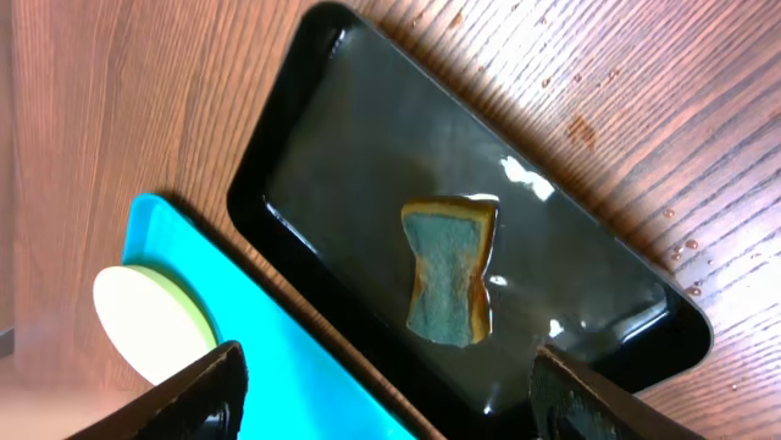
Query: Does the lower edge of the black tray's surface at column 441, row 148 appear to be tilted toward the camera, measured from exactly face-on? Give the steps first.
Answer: Normal (right, down, forward): x=-0.45, y=0.32, z=-0.83
Result: No
